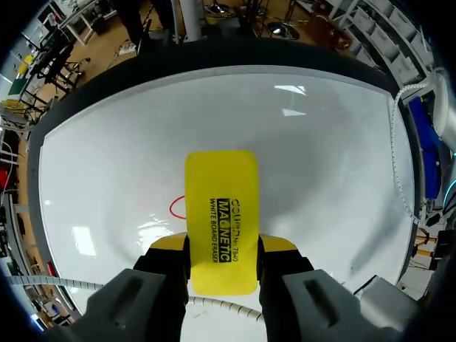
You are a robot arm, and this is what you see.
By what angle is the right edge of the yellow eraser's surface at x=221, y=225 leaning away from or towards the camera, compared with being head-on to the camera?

0°

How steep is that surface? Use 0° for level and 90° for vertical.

1°

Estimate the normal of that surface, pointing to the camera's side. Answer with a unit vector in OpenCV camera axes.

(0.04, -0.12, -0.99)

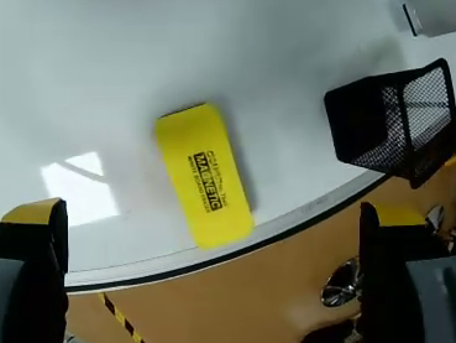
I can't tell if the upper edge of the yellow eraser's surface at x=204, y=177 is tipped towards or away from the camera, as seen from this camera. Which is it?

towards

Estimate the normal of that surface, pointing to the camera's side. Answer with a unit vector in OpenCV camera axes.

(0.20, 0.22, -0.95)

